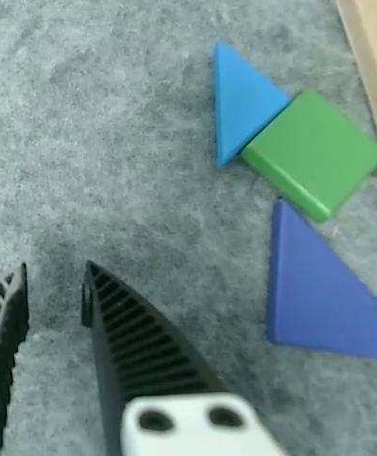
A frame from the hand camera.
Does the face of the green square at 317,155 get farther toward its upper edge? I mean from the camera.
yes
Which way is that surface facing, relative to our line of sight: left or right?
right
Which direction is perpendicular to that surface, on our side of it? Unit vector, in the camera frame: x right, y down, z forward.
(0.25, -0.26, -0.93)
